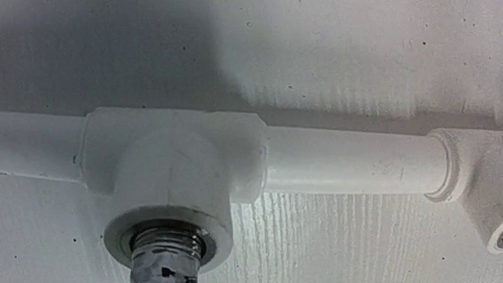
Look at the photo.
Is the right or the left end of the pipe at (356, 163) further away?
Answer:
Right
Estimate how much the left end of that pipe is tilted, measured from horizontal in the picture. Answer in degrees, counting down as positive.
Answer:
-3
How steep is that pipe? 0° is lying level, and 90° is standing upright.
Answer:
2 degrees
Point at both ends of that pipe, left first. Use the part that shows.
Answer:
(265, 157) and (447, 168)
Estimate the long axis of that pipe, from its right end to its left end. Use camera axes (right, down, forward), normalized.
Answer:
x=-0.97, y=-0.08, z=-0.24
